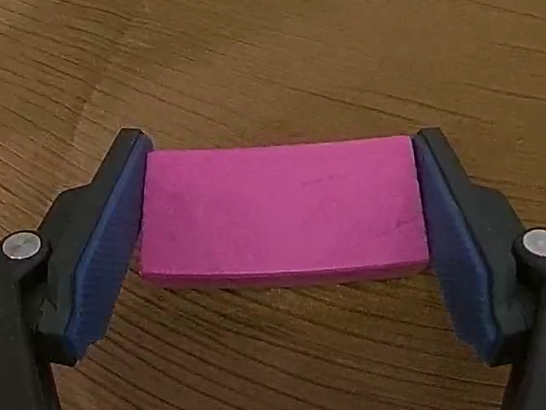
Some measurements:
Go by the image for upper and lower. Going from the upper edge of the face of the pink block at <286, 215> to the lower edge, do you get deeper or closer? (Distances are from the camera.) Closer
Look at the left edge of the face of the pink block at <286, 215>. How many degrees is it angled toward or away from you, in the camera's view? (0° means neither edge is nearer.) Away by 2°
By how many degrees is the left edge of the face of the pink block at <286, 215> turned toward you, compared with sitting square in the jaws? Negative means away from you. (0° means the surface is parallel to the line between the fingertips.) -3
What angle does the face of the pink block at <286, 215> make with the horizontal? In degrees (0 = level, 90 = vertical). 8°
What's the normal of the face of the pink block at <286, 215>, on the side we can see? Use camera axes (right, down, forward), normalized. x=-0.05, y=-0.22, z=-0.97
